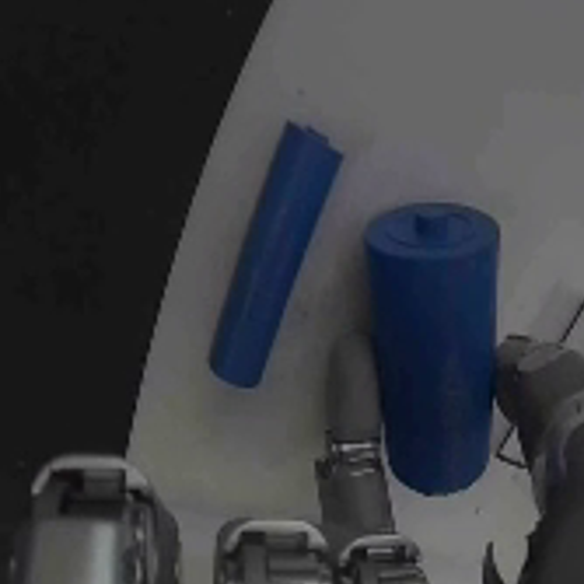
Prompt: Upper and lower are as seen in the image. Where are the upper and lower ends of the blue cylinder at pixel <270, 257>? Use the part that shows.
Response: <316, 132> and <231, 384>

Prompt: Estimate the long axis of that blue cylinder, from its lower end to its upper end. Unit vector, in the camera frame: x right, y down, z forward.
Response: (0.38, -0.89, -0.25)

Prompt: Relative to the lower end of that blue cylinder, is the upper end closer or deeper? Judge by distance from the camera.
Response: closer

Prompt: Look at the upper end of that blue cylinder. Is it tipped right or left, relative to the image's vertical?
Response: right

